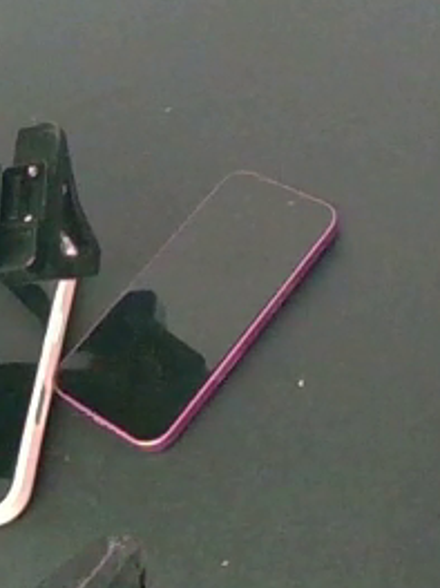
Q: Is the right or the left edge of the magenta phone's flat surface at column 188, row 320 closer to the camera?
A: Right
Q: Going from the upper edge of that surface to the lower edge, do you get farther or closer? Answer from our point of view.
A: Closer
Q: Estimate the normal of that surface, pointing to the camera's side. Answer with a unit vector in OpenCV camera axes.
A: x=-0.29, y=-0.56, z=-0.78
